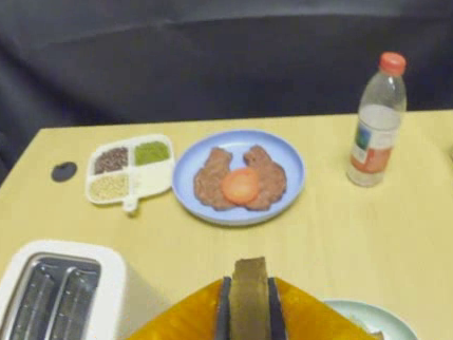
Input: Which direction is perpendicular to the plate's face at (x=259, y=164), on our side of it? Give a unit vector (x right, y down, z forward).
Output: x=-0.11, y=-0.66, z=-0.74
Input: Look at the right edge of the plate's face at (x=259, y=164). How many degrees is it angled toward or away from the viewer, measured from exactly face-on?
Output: 3 degrees toward the viewer.
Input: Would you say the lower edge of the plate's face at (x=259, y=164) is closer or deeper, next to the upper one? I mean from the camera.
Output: Closer.
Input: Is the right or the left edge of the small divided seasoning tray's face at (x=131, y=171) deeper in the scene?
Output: The left edge.
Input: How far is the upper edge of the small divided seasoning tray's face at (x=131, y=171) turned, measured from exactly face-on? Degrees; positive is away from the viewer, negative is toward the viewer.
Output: 46
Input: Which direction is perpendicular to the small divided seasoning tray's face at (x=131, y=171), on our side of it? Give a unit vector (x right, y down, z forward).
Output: x=-0.09, y=-0.70, z=-0.71
